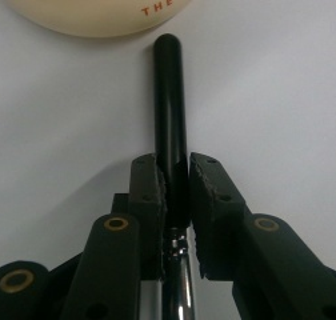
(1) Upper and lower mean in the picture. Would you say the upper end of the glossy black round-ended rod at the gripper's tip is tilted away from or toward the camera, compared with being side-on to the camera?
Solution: Away from the camera.
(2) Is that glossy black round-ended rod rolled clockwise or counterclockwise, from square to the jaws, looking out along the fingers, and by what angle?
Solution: Counterclockwise by 3 degrees.
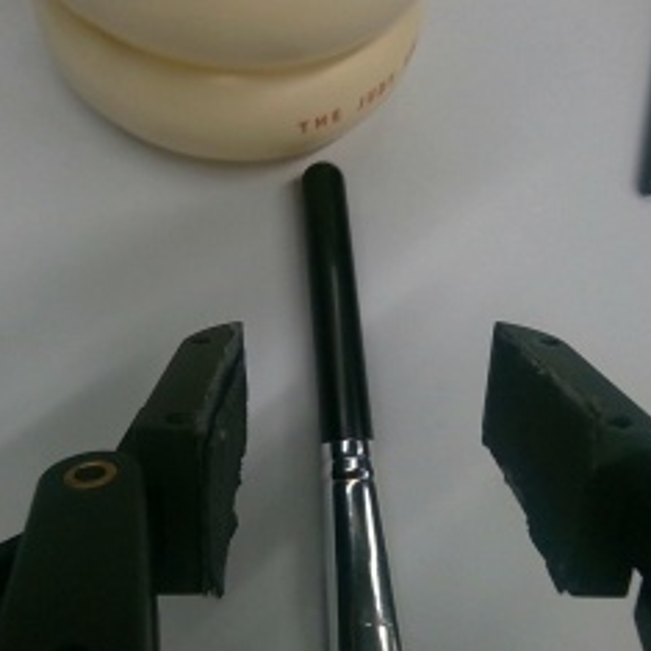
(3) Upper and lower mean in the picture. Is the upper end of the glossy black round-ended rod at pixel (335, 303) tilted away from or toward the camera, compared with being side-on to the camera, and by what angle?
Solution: Away from the camera by 21 degrees.
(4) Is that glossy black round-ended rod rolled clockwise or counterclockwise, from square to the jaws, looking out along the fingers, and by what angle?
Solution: Counterclockwise by 5 degrees.
